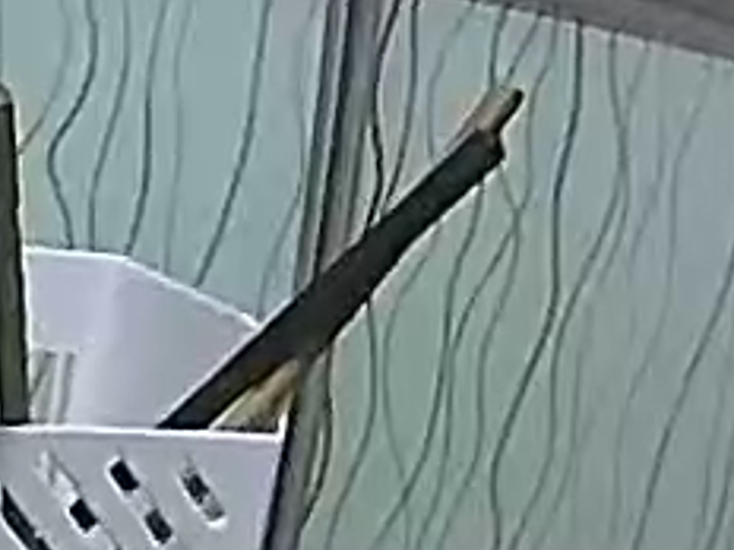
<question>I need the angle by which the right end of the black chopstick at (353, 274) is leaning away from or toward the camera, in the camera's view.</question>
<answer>Toward by 11°</answer>
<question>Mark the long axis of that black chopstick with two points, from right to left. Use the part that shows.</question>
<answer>(532, 102) and (171, 444)</answer>
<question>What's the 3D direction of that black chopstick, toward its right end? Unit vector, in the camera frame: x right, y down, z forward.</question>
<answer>x=0.72, y=-0.67, z=-0.19</answer>
